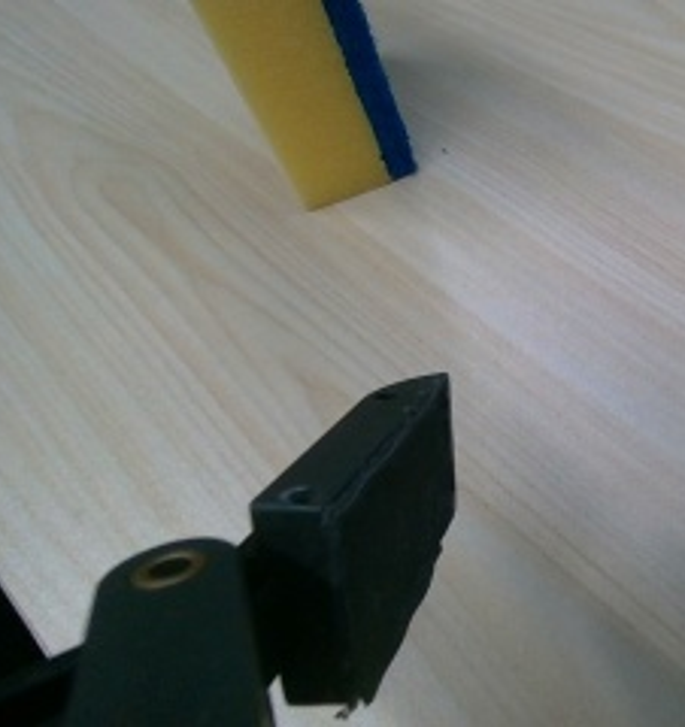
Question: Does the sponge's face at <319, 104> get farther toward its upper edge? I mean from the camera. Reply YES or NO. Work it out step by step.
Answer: Normal (right, down, forward): [0.25, 0.75, -0.62]
Result: NO

